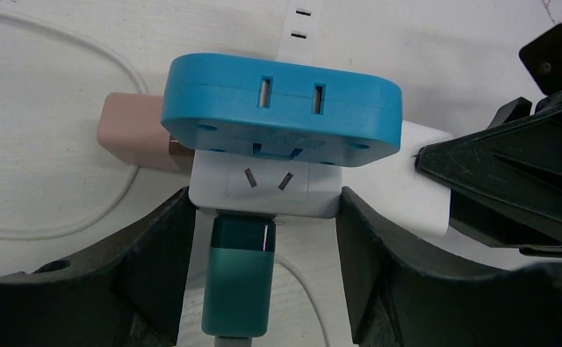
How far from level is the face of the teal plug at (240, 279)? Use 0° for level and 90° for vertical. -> 14 degrees
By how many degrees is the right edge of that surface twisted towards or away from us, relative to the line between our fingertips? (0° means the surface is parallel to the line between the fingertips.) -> 13 degrees away from us
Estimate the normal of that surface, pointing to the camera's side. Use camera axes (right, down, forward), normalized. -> (0.23, -0.11, -0.97)
